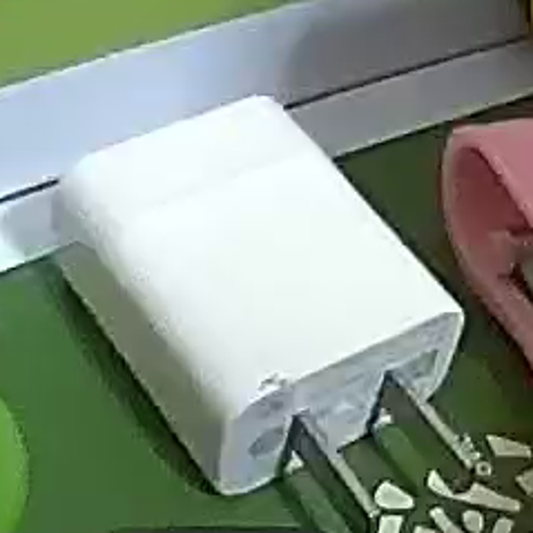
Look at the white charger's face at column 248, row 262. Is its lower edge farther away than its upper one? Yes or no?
no
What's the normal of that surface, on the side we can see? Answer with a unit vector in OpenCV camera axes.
[0.11, -0.65, -0.75]
